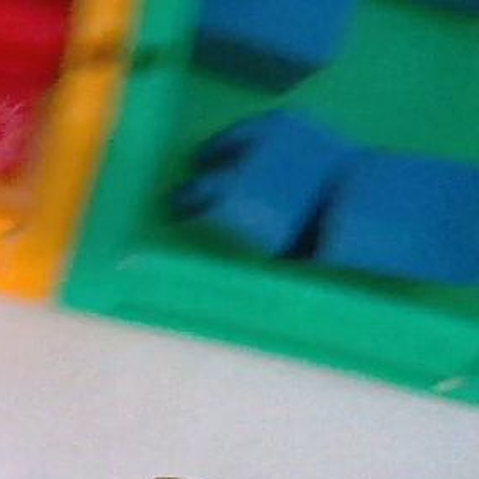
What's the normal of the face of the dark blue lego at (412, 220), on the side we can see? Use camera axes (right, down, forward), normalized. (0.34, 0.03, -0.94)
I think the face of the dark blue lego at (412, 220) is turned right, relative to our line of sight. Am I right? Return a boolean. true
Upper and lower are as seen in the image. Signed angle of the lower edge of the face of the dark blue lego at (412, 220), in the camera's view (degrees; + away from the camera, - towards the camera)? 1
